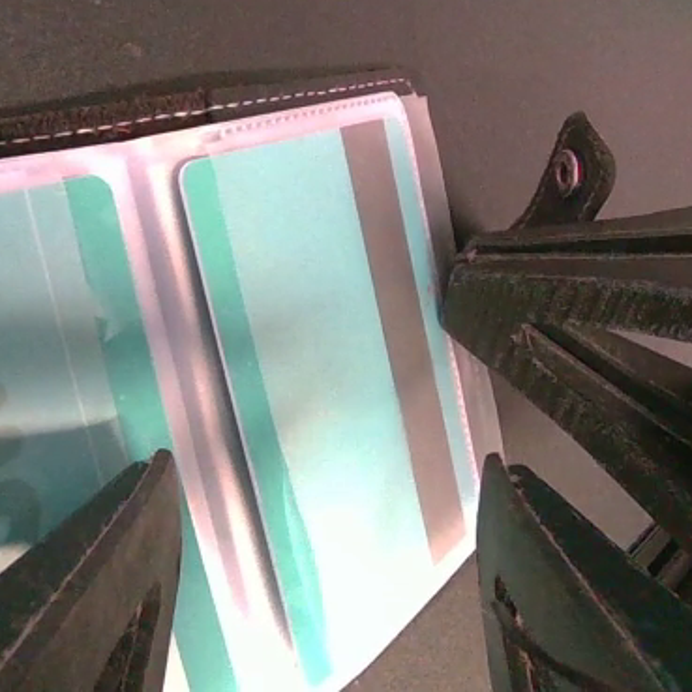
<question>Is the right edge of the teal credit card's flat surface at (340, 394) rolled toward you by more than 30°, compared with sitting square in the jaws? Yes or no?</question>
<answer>No</answer>
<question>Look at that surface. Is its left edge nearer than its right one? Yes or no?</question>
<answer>Yes</answer>
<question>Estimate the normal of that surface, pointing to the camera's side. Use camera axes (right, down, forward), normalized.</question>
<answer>(0.72, 0.04, -0.69)</answer>
